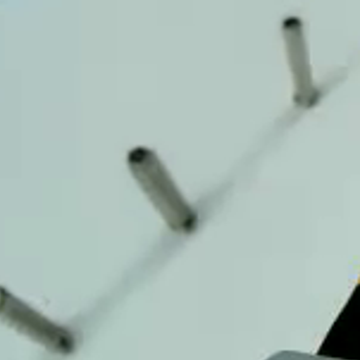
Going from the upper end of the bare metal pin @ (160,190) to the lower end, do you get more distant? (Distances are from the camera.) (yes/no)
Yes.
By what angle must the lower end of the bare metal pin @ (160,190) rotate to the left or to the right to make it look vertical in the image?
Turn it to the left by 34 deg.
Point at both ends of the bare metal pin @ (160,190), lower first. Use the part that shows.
(189,230) and (134,148)
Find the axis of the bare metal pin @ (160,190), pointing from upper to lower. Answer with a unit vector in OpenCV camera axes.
[0.33, 0.54, 0.77]
